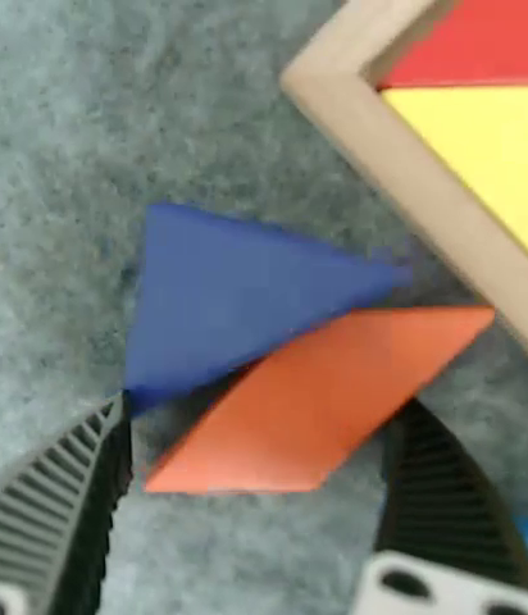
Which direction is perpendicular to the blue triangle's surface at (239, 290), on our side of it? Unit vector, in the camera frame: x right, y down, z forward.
(-0.35, 0.05, -0.94)
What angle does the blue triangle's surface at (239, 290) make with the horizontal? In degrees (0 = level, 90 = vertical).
22°
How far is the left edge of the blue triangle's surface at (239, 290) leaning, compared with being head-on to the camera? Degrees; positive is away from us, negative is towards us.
23
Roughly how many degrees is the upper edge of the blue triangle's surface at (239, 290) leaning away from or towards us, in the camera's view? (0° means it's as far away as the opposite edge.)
1° towards
